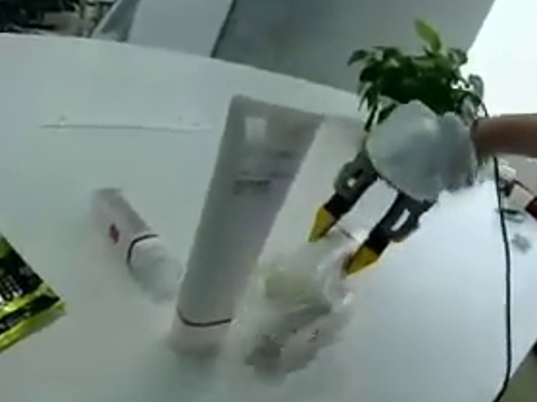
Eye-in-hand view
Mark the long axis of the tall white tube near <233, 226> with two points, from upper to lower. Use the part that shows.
<279, 101> and <192, 353>
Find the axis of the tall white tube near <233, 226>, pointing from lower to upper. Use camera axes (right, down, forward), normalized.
[0.33, -0.84, -0.43]
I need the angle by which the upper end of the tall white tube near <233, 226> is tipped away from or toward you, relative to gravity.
Away from me by 1 degree.
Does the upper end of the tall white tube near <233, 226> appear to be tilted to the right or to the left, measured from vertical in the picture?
To the right.
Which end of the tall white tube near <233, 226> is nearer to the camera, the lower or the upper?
The upper end.
